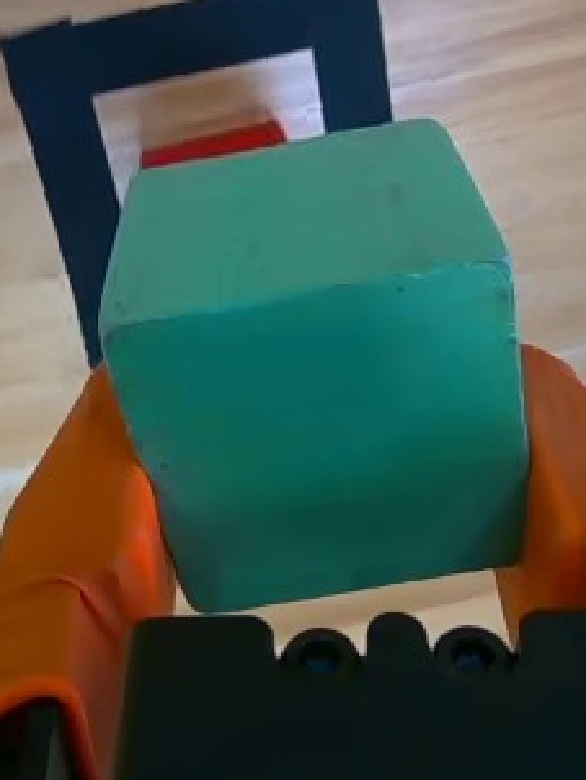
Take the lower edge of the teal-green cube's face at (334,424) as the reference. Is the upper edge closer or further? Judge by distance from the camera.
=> closer
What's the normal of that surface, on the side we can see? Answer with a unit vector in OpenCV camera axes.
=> (0.05, 0.55, -0.83)
